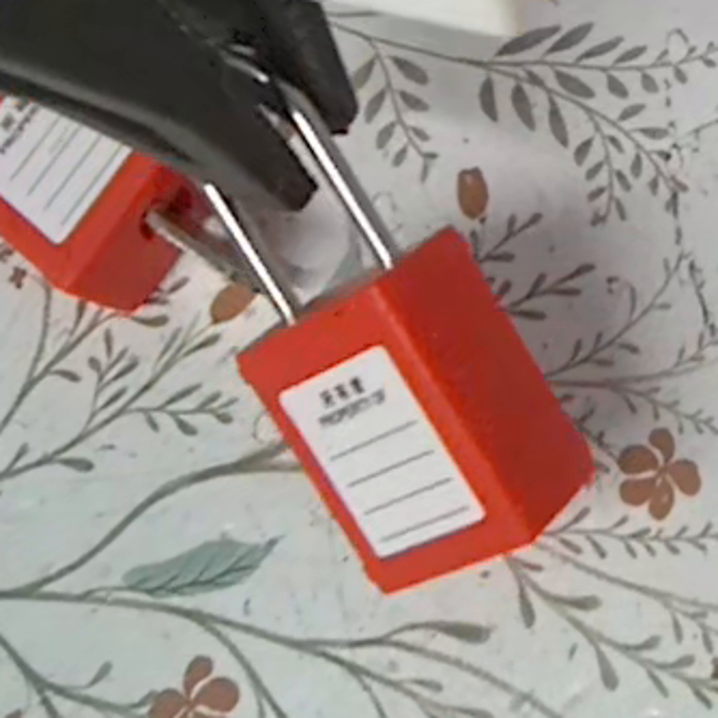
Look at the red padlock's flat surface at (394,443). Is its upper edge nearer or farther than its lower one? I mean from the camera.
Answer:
nearer
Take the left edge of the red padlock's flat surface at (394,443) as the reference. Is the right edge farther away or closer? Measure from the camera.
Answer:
closer
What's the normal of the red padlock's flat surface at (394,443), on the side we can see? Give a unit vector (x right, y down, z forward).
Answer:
[-0.58, 0.48, -0.66]
